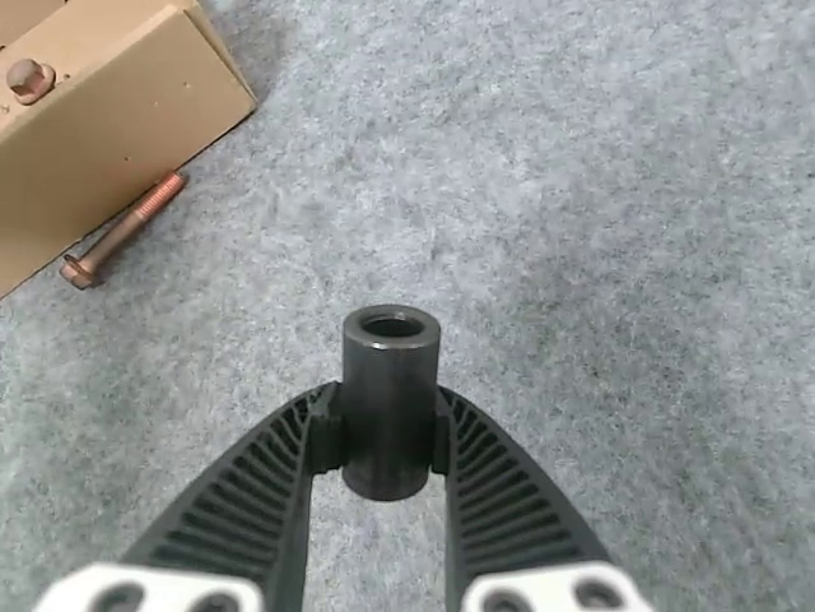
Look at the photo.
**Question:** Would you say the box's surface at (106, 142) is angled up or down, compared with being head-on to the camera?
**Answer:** down

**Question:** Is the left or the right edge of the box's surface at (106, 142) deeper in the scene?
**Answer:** the right edge

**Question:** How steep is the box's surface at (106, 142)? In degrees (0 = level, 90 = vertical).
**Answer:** 89 deg

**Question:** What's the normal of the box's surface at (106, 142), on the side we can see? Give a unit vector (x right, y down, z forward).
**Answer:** (0.52, 0.75, -0.41)

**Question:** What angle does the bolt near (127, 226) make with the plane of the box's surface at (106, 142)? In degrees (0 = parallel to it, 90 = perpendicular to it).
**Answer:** 17 deg

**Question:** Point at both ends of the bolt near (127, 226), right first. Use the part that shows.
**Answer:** (181, 174) and (70, 282)

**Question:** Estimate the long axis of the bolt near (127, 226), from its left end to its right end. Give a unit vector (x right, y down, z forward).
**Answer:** (0.65, -0.74, 0.16)

